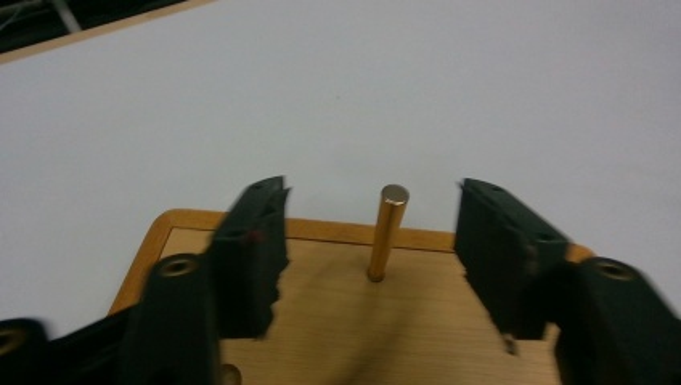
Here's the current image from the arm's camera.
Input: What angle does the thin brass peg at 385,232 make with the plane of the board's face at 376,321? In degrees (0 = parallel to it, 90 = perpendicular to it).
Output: 83 deg
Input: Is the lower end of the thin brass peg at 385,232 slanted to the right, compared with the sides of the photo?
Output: No
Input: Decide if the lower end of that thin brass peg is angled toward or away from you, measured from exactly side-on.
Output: Away
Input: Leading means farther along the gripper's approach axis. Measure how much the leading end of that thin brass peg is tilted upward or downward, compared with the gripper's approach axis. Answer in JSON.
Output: {"direction": "down", "degrees": 62}
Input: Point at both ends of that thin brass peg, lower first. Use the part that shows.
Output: 373,281 and 398,185
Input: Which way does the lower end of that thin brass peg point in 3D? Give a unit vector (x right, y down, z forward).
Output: (-0.07, 0.70, 0.71)
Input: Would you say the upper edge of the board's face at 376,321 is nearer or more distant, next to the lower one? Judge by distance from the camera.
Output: More distant
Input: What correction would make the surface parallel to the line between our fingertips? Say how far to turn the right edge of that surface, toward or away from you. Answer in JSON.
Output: {"turn": "toward", "degrees": 3}
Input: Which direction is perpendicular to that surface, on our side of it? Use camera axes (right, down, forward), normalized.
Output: (0.05, -0.61, -0.79)
